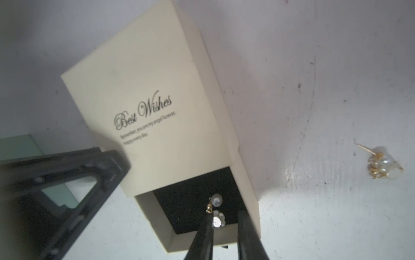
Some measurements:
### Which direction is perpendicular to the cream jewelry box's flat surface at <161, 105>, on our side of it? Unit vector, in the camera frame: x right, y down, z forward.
x=-0.21, y=0.23, z=-0.95

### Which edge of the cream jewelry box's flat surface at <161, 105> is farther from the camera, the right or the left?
the left edge

